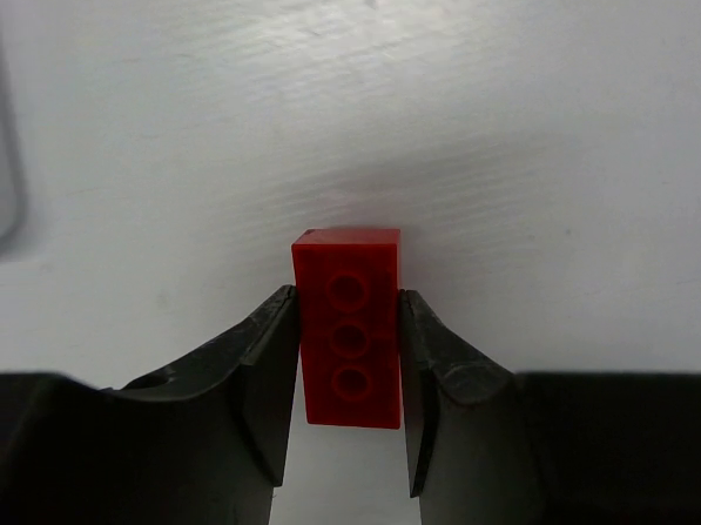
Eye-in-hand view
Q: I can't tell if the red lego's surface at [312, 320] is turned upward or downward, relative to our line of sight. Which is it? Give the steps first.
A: Normal (right, down, forward): x=-0.12, y=0.31, z=-0.94
Result: Down
